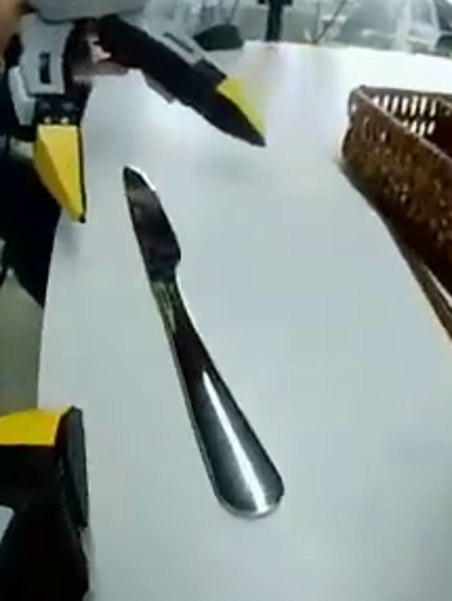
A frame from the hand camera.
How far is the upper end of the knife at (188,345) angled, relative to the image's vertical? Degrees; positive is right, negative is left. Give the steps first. Ends: upper (133,166); lower (259,517)
Result: -20
